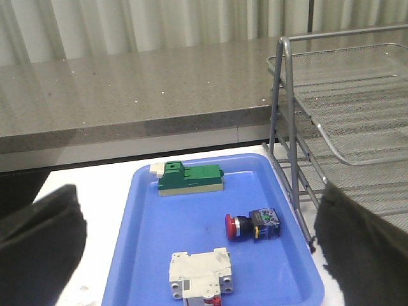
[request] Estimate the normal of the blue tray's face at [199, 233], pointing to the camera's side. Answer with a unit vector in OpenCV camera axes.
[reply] [-0.09, -0.85, -0.53]
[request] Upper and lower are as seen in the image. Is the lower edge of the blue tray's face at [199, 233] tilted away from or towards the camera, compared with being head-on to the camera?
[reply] towards
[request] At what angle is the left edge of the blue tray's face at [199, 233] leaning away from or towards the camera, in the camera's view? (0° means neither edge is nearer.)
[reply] 8 deg away
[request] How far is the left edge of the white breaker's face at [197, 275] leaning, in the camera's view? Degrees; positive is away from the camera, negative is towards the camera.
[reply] 6
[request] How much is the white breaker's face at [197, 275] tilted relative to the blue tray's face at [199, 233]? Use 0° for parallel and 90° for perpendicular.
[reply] 2 deg
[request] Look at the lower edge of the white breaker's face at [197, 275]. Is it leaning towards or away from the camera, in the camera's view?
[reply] towards
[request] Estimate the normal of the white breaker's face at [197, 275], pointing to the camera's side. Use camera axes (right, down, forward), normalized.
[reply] [-0.07, -0.84, -0.55]
